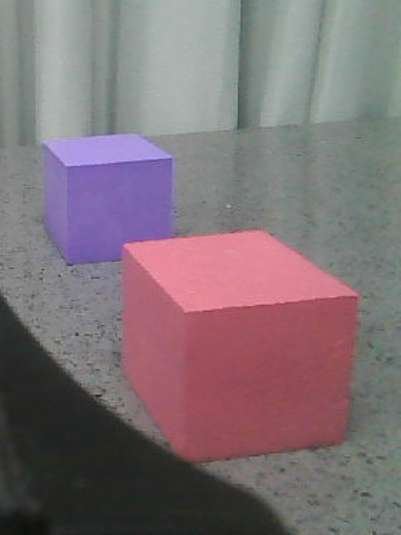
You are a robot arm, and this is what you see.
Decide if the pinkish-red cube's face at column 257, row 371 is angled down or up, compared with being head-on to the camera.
Down.
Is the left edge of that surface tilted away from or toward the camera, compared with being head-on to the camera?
Toward.
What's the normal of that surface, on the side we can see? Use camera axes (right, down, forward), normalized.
(0.36, 0.41, -0.84)
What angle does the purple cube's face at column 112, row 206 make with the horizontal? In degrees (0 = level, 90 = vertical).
90°.
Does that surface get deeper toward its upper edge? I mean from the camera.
No.
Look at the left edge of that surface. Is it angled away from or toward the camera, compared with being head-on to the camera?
Toward.
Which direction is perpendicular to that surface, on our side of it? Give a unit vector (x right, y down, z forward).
(0.39, 0.41, -0.83)
